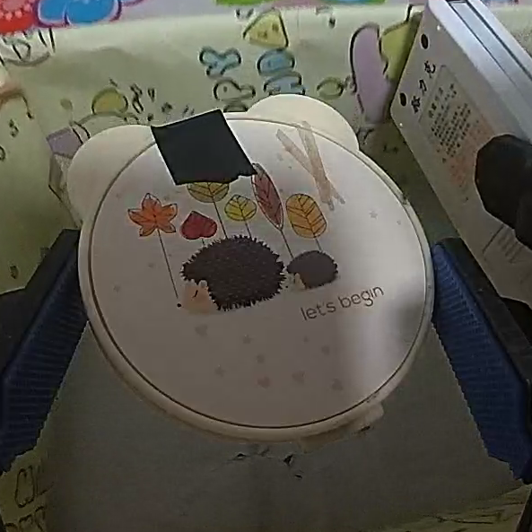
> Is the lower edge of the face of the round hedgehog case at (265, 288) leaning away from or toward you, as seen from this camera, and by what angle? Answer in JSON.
{"direction": "toward", "degrees": 22}
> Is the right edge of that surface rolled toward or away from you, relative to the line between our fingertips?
away
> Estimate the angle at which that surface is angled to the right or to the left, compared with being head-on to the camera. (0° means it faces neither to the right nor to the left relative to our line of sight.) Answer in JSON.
{"direction": "right", "degrees": 12}
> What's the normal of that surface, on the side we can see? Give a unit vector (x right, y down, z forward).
x=0.20, y=-0.40, z=-0.90
